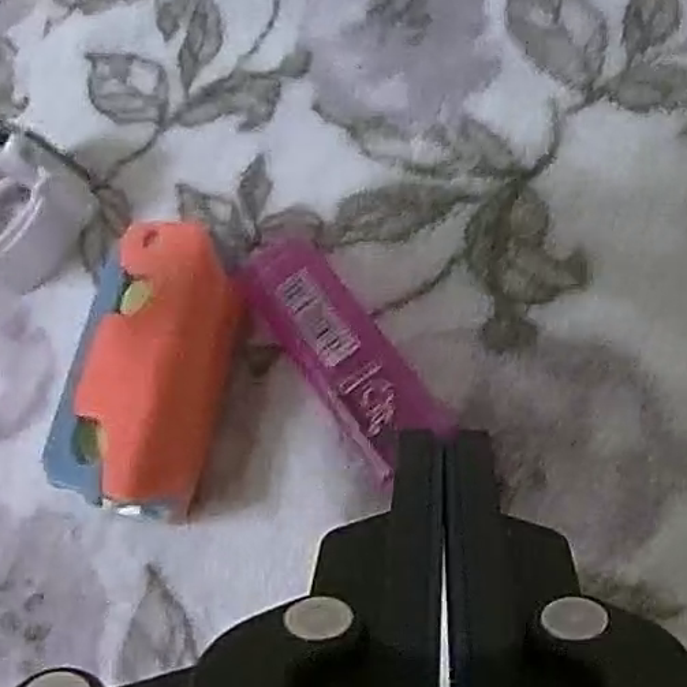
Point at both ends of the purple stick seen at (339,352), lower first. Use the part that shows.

(424,455) and (257,246)

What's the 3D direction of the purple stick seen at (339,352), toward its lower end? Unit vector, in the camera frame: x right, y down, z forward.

[0.54, 0.66, -0.52]

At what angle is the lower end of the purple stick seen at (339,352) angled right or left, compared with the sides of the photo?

Right by 39 degrees

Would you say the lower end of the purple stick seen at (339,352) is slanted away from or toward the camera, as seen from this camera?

Toward the camera

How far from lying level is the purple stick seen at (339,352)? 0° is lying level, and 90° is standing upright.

1 degree

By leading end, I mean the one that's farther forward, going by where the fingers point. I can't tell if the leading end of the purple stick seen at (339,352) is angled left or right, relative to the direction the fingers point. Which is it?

Left

